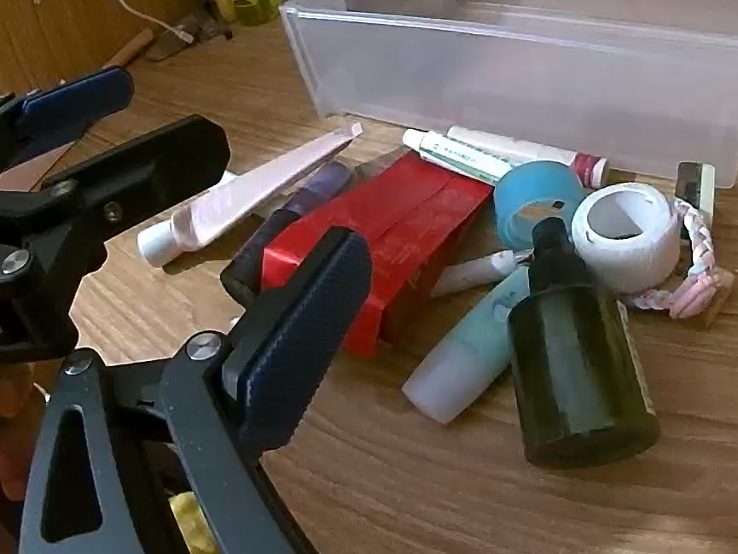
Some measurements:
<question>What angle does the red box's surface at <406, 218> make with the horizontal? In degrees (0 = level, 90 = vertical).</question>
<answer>25°</answer>
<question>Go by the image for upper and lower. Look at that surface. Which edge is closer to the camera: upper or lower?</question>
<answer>lower</answer>
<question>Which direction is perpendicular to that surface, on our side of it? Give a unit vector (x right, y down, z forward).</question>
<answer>(0.01, -0.79, -0.61)</answer>
